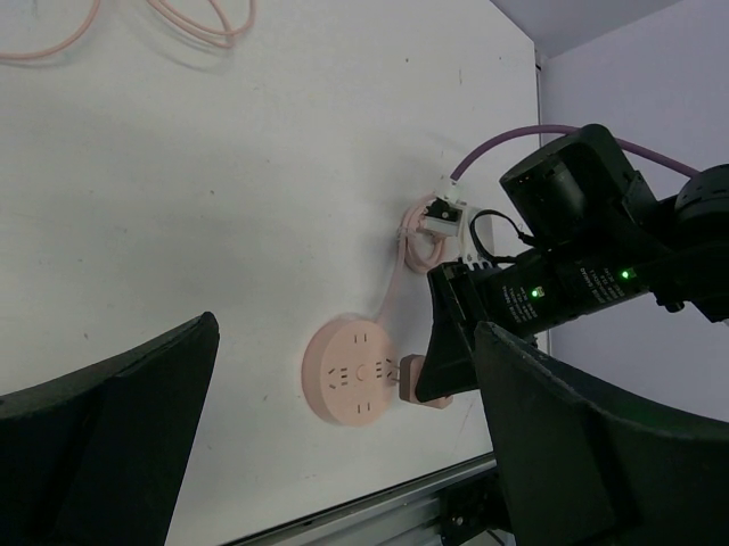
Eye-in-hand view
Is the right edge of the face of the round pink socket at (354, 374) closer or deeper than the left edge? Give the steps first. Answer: Normal (right, down, forward): [0.68, -0.08, -0.73]
Result: deeper
